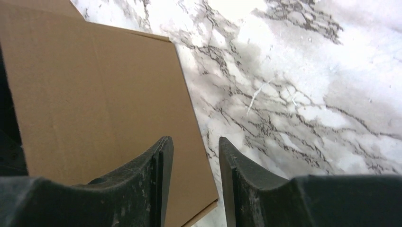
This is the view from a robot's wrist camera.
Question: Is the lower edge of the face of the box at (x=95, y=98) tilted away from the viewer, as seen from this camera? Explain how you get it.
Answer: Normal (right, down, forward): x=0.75, y=-0.27, z=-0.61
Result: no

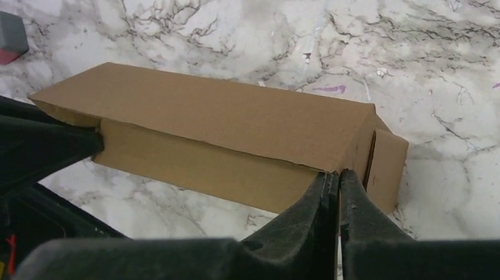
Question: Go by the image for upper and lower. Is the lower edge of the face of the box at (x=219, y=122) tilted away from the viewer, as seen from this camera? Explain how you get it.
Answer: Normal (right, down, forward): x=-0.26, y=-0.72, z=-0.64
Result: no

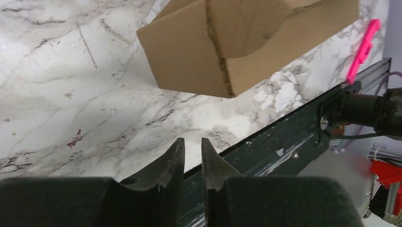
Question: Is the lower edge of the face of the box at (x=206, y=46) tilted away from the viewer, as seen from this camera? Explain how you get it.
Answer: Normal (right, down, forward): x=-0.73, y=0.49, z=-0.47
Result: yes

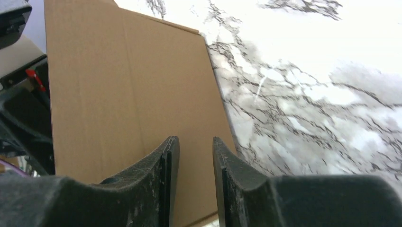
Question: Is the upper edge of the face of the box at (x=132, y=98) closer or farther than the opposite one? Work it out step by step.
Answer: Normal (right, down, forward): x=0.61, y=-0.30, z=-0.73
Result: farther

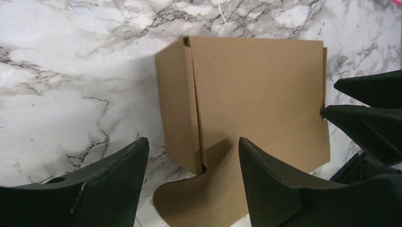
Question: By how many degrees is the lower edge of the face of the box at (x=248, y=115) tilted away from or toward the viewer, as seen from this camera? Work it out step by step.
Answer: Normal (right, down, forward): x=0.54, y=0.08, z=-0.83
Result: away by 7°

